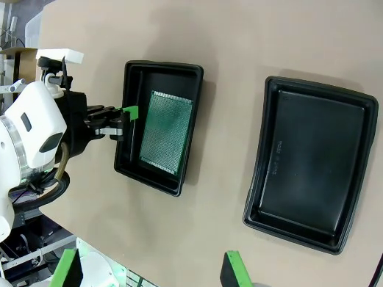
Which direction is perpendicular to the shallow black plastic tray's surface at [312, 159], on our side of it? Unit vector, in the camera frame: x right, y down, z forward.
(-0.48, 0.08, -0.87)
